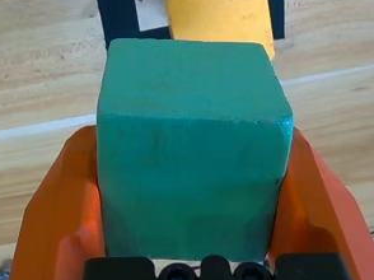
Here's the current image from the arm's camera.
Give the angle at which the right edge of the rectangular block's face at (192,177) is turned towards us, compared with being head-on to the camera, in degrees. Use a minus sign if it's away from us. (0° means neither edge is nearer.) -3
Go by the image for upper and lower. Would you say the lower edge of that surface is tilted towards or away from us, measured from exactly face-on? Away from us
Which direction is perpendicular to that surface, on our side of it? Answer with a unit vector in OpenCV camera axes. [0.04, 0.52, -0.85]
